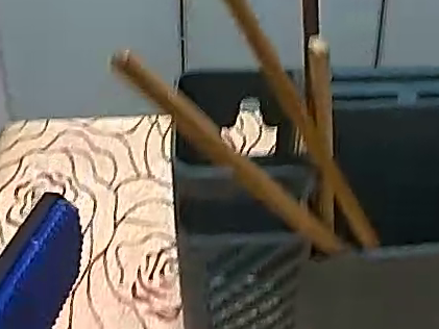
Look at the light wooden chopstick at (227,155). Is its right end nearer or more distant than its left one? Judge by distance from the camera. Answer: More distant
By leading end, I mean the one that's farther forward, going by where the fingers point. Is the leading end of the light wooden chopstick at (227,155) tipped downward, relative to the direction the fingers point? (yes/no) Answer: Yes
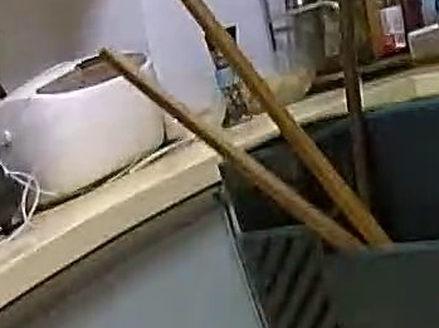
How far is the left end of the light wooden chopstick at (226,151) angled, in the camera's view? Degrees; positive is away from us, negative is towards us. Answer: 8
